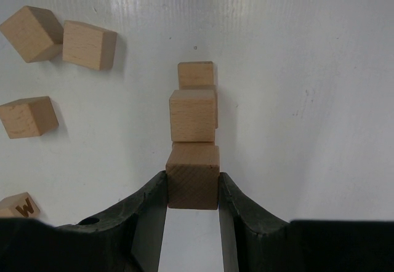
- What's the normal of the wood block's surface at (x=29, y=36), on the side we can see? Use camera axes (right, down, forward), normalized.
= [-0.01, 0.36, -0.93]
